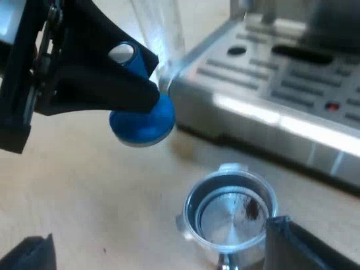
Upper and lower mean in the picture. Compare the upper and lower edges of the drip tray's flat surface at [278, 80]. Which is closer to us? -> lower
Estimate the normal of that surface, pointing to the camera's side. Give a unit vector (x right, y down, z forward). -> x=-0.19, y=-0.72, z=-0.67
